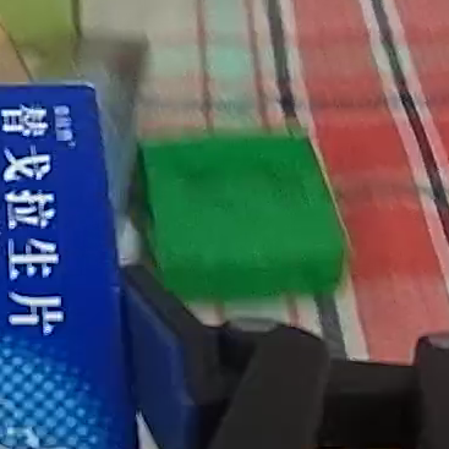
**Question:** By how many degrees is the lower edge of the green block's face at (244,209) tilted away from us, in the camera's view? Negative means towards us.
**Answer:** -45

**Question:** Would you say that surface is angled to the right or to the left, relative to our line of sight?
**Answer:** Right

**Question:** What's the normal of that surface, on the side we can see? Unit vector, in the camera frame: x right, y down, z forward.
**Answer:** x=0.09, y=-0.69, z=-0.72

